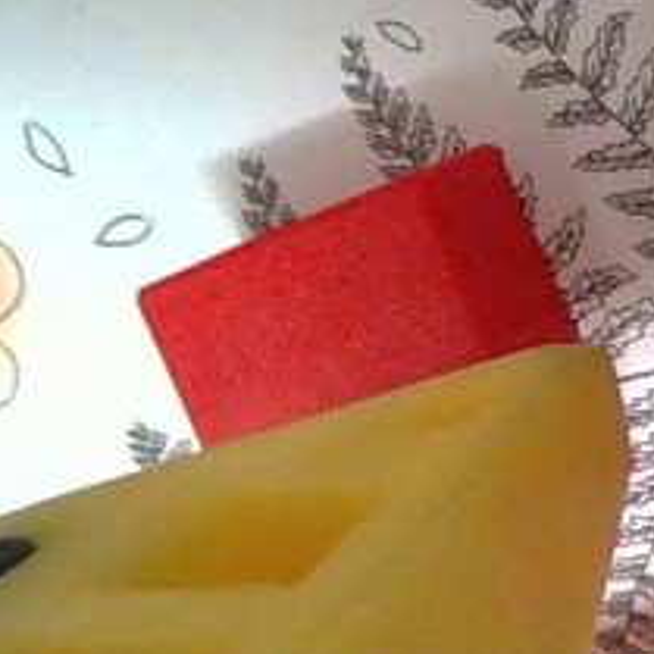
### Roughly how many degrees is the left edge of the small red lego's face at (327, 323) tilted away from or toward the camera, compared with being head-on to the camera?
away from the camera by 35°

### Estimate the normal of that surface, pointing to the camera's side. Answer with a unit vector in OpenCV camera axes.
[-0.56, 0.24, -0.79]

